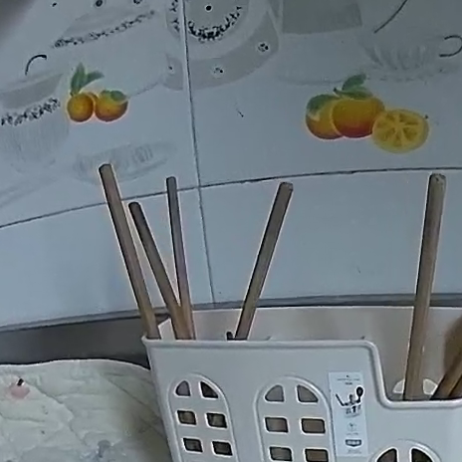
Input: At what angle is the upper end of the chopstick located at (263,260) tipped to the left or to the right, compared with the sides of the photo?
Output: 17° to the right
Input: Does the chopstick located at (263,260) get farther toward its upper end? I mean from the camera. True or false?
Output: false
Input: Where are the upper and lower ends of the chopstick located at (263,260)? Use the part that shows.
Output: (288,181) and (239,340)
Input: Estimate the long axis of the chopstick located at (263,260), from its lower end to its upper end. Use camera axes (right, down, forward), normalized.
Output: x=0.23, y=-0.90, z=-0.37
